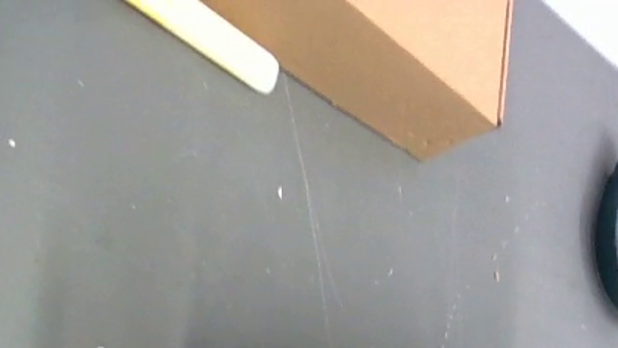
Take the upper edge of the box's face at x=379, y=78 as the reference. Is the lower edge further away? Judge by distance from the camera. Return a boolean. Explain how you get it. Normal (right, down, forward): [-0.03, 0.84, -0.54]
Result: true
